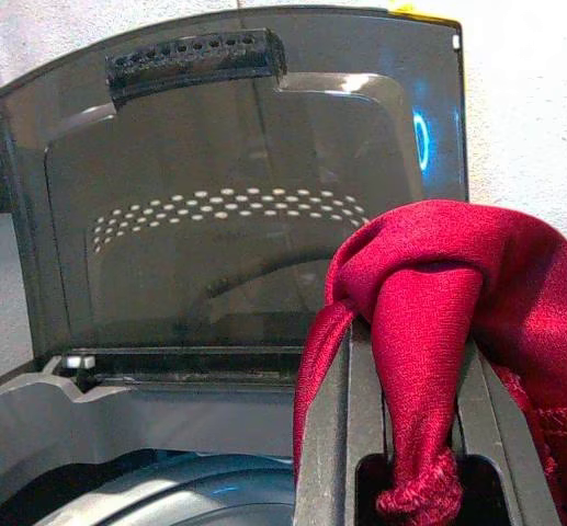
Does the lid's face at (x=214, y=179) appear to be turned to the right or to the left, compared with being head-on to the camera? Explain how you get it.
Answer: Normal (right, down, forward): (-0.36, 0.22, -0.91)
Result: Left
